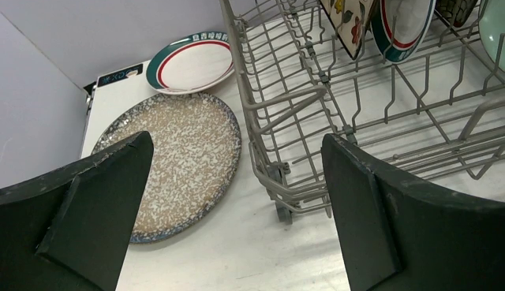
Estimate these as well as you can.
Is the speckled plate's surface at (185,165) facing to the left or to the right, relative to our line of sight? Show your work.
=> Normal (right, down, forward): [-0.25, -0.50, -0.83]
Result: to the left
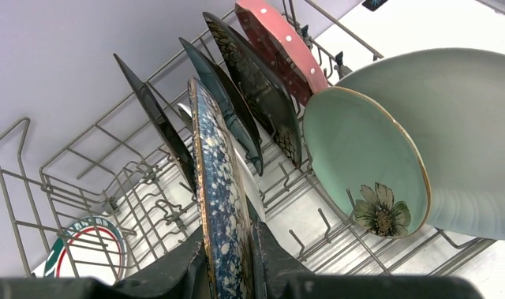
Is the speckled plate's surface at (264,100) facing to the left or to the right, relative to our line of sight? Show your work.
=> Normal (right, down, forward): [-0.82, 0.55, -0.17]
Result: to the left
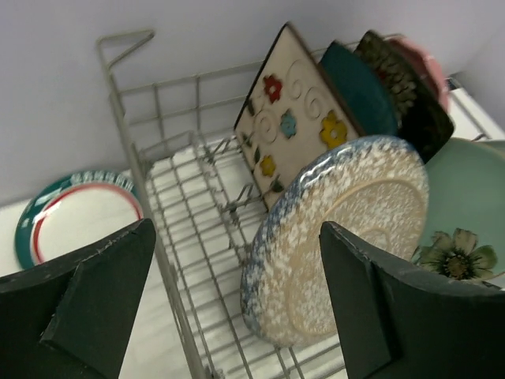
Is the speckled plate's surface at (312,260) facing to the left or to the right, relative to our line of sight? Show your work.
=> Normal (right, down, forward): [0.48, 0.38, -0.79]
Result: to the right
